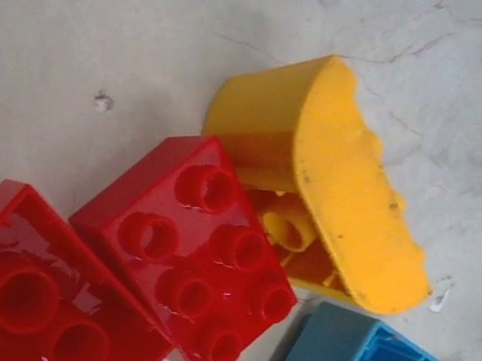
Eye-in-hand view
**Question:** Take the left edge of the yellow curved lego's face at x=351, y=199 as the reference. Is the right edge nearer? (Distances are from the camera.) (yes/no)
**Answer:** no

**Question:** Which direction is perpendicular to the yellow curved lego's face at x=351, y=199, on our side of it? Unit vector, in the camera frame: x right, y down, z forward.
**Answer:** [0.60, 0.06, -0.79]

